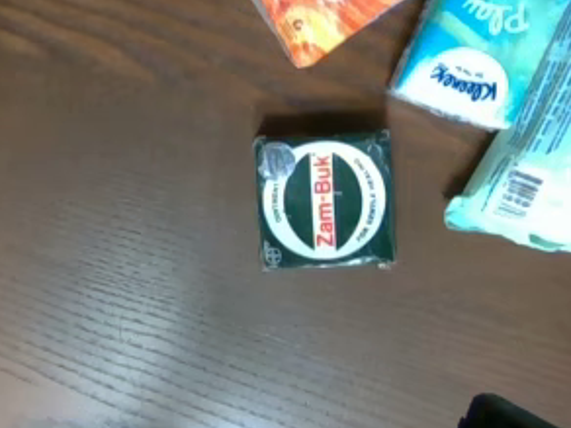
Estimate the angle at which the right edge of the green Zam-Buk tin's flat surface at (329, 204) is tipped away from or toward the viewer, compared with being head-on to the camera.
away from the viewer by 6°

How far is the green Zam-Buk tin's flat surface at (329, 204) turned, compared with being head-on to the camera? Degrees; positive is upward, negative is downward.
-8

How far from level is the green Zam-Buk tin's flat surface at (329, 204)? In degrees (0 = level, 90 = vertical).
1°

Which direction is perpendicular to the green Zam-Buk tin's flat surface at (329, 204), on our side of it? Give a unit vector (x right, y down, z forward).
x=0.05, y=0.15, z=-0.99

